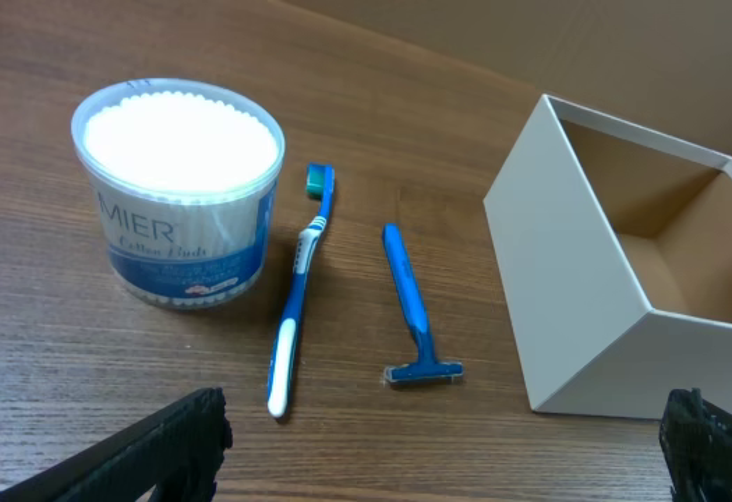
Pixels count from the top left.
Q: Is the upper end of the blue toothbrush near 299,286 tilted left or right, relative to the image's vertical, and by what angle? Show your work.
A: Ends: upper 330,165; lower 268,416
Result: 14 degrees right
